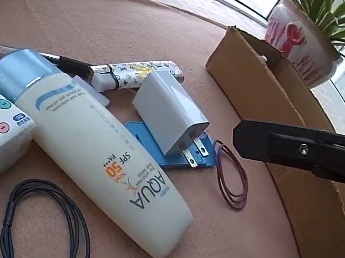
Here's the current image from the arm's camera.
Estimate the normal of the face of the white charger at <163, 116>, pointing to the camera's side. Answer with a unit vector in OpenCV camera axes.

[-0.67, 0.11, -0.74]

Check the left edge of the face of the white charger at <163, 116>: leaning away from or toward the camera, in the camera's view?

Away

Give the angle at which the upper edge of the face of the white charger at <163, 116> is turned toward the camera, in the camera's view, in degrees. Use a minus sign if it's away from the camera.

7

